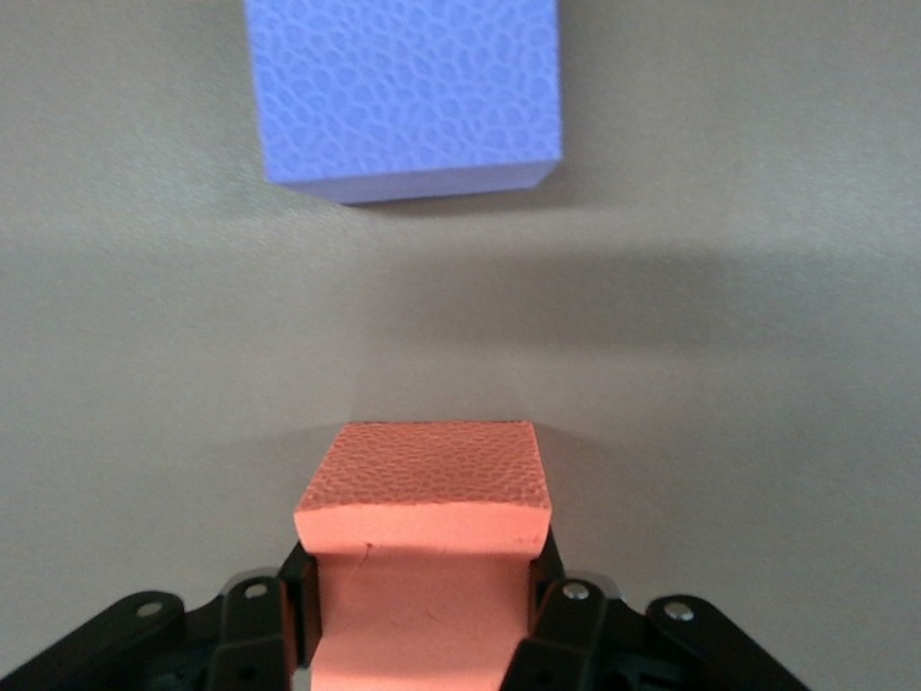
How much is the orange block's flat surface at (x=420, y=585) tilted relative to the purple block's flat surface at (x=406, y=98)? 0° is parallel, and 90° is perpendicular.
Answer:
1°
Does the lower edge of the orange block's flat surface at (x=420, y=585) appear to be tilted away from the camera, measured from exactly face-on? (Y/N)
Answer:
Y
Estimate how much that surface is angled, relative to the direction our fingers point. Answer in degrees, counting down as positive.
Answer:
7
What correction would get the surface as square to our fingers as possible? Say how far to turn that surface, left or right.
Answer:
turn it left by 1°
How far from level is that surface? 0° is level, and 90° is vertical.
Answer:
2°
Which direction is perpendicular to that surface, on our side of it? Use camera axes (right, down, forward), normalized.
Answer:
(0.00, 0.20, -0.98)
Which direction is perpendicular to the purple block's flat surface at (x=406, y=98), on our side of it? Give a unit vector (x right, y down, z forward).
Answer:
(0.00, 0.22, -0.97)
